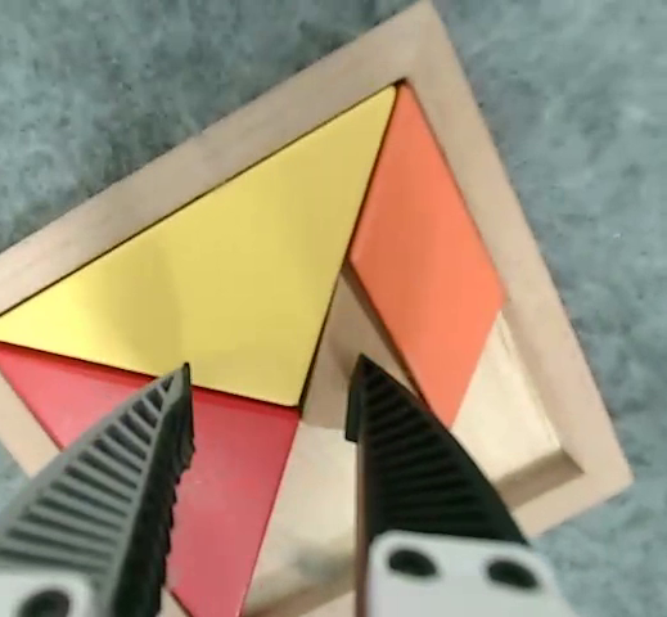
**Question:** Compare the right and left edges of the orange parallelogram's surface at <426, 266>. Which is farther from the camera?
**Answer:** The right edge

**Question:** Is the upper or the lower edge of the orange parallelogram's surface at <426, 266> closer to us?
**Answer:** The upper edge

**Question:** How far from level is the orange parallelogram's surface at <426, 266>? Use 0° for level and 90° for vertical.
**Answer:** 10 deg

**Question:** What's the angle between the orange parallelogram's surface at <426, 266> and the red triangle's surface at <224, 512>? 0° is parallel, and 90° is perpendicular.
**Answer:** 9 deg

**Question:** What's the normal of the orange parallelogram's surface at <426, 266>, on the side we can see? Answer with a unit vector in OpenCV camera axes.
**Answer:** x=0.32, y=0.32, z=-0.89

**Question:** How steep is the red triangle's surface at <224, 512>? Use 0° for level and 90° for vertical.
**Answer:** 2 deg

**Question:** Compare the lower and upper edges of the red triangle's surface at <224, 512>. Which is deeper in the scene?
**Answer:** The lower edge

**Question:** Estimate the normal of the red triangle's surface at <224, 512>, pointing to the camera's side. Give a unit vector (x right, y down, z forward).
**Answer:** x=0.18, y=0.36, z=-0.92

